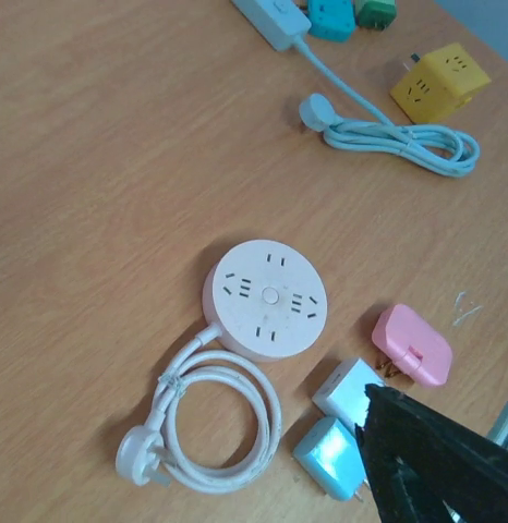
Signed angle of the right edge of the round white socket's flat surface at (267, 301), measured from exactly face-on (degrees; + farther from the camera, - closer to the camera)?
25
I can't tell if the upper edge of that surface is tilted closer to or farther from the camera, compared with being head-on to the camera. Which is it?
Farther
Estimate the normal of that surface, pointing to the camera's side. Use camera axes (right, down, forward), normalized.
x=0.37, y=-0.37, z=-0.85
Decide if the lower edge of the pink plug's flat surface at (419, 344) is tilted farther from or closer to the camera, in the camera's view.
Closer
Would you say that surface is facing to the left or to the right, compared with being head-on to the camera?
Right
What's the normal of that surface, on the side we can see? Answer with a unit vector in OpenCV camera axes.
x=0.49, y=-0.49, z=-0.72
